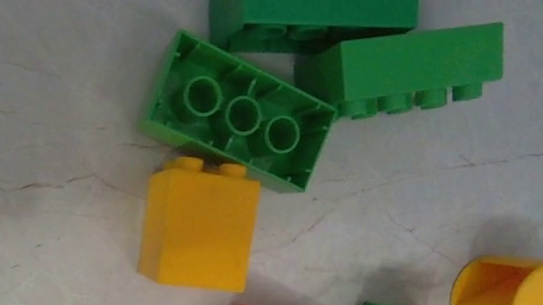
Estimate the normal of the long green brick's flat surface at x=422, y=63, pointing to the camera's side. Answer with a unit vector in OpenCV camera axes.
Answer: (0.45, -0.08, -0.89)
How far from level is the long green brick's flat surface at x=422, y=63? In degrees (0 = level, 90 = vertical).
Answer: 1 degree.
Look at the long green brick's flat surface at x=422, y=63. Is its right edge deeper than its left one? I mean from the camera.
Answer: Yes.
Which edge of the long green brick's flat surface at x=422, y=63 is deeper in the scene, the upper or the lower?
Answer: Upper.
